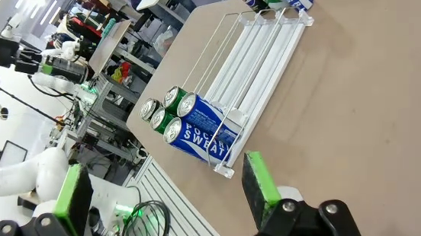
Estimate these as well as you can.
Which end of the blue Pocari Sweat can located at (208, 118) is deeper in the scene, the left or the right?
the right end
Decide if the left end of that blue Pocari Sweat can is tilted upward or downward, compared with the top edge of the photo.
upward
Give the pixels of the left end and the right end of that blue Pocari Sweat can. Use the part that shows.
(180, 101) and (237, 135)
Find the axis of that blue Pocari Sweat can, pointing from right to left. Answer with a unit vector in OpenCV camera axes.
[-0.74, -0.44, -0.51]
